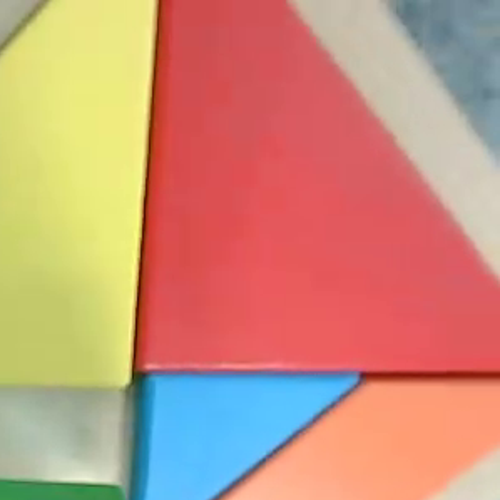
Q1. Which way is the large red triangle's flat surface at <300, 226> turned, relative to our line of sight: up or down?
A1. Down

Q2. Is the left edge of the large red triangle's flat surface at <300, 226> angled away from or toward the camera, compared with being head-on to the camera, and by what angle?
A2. 21° toward

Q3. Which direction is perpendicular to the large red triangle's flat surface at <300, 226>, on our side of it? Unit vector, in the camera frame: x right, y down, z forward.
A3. (0.31, 0.16, -0.94)

